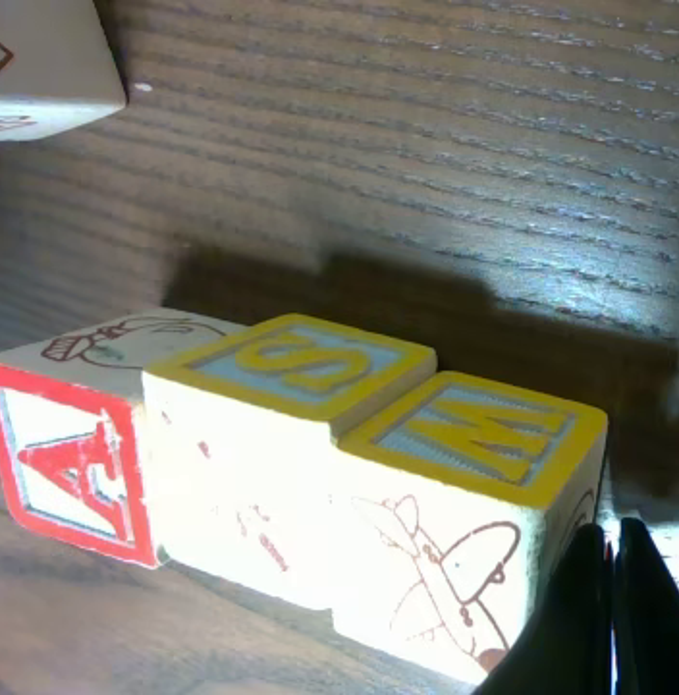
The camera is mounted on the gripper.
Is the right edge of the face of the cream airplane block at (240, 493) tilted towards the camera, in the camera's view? Yes
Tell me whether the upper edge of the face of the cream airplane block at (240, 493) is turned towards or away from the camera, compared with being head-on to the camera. Towards
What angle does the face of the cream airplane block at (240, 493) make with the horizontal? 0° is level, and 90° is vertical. 3 degrees
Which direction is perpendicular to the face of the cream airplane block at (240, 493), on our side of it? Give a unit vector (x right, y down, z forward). x=-0.59, y=0.27, z=-0.76
